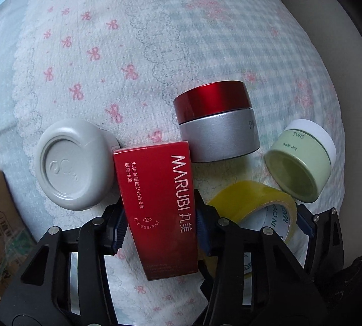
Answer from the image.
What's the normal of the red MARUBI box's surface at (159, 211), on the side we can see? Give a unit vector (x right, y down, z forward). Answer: x=0.18, y=0.18, z=-0.97
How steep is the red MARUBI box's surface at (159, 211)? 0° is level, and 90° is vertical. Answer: 2°.
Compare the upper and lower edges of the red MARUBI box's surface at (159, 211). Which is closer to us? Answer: The upper edge.
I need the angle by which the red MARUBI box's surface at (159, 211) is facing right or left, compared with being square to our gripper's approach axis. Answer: Right by 3°.
